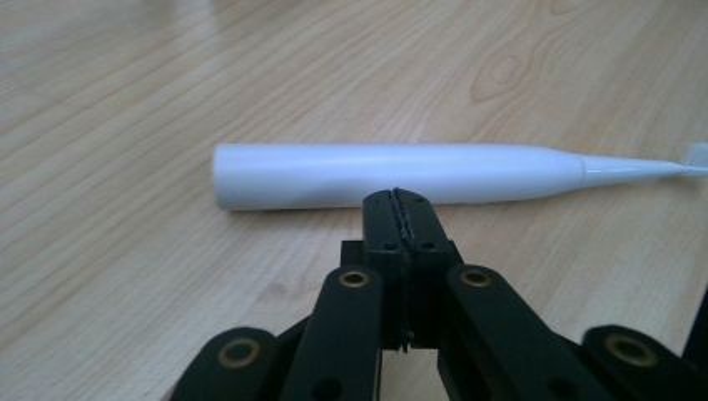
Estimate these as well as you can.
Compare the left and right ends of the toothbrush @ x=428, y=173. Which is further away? right
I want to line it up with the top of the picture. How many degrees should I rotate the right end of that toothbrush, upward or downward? turn it 1° down
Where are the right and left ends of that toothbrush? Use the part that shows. x=707, y=169 and x=212, y=177
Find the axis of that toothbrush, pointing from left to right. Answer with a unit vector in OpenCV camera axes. x=0.99, y=-0.03, z=0.17
